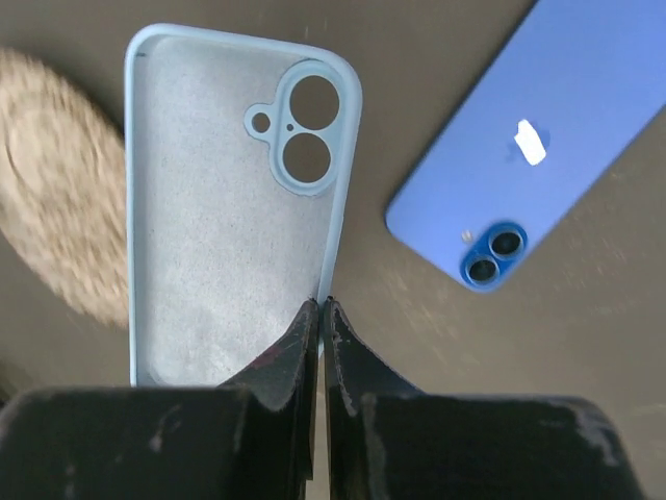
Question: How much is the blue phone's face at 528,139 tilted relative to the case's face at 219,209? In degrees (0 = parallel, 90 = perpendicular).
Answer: 9 degrees

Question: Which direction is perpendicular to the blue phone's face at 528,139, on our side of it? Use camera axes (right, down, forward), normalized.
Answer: x=-0.22, y=0.29, z=-0.93

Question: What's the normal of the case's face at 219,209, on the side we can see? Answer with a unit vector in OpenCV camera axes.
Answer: x=-0.06, y=0.29, z=-0.96

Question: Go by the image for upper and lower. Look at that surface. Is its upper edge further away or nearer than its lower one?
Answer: nearer

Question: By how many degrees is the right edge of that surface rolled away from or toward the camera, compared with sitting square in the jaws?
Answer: 4 degrees toward the camera

